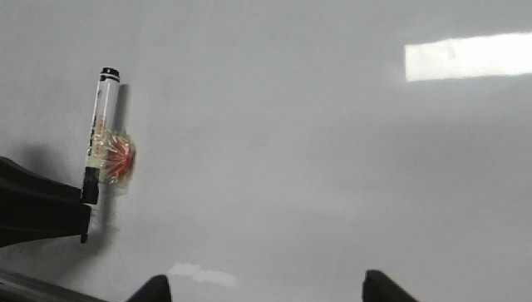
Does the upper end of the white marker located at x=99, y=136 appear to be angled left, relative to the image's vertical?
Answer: No.
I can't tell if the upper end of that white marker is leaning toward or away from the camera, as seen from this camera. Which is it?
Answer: Away from the camera.
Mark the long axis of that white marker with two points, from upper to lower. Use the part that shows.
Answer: x=111, y=68 and x=87, y=203
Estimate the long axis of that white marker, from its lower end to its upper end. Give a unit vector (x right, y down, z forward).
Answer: (0.08, -0.94, 0.32)
